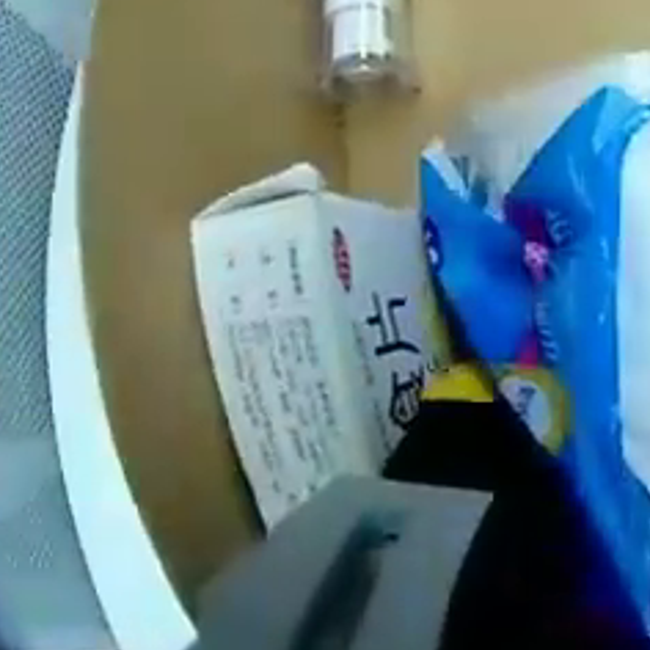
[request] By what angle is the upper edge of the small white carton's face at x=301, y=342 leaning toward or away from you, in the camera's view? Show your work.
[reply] Normal (right, down, forward): (-0.52, 0.08, -0.85)
Result: Toward by 8 degrees
